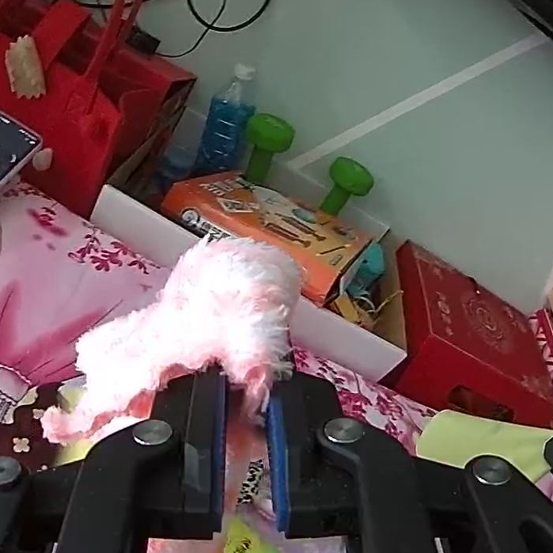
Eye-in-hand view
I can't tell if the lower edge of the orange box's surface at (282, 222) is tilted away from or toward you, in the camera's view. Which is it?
Toward me.
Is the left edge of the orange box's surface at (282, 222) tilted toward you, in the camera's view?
Yes.
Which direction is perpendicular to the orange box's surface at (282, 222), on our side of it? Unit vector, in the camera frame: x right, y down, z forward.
(0.35, -0.83, -0.44)
